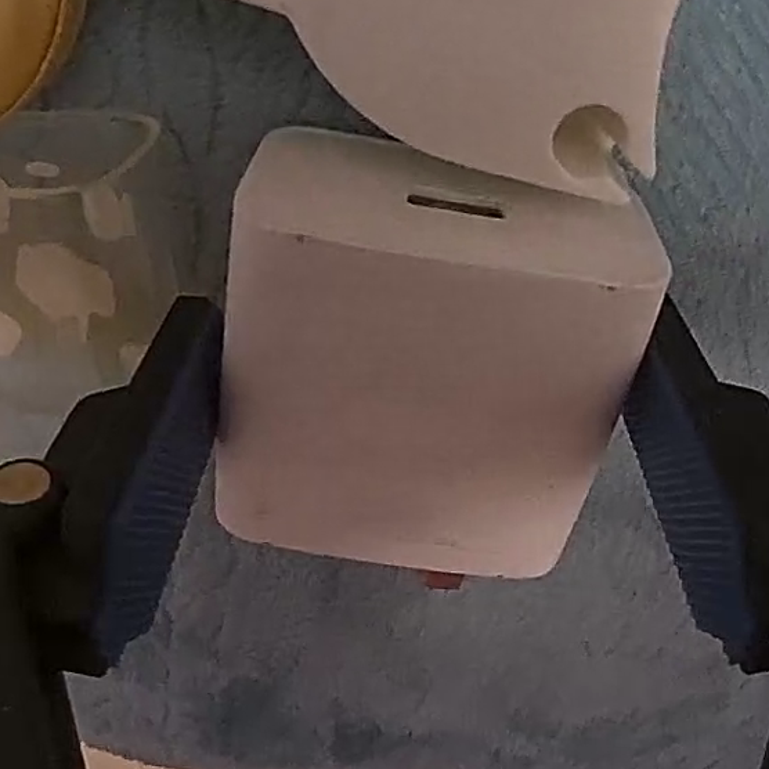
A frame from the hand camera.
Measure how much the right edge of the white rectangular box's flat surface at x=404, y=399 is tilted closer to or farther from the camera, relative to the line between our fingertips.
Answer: Closer by 4°.
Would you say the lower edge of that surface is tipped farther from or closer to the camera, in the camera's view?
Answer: Farther.
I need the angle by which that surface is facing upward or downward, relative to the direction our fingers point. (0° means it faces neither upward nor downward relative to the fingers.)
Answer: Down by 1°.
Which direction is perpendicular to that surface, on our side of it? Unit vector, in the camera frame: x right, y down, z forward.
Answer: (-0.08, 0.58, -0.81)
